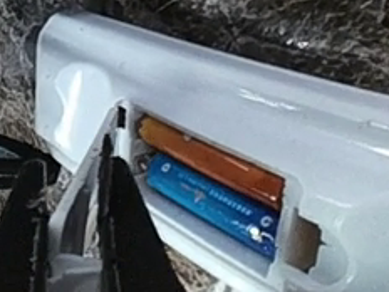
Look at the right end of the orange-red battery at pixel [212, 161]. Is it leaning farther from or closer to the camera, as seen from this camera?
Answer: Closer to the camera
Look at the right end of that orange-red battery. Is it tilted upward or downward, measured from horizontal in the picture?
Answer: Downward
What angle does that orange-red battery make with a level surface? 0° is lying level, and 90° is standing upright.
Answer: 0°
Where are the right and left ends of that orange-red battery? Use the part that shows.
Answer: [286, 196] and [138, 125]
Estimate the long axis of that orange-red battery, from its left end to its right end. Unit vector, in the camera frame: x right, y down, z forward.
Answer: [0.66, 0.34, -0.67]
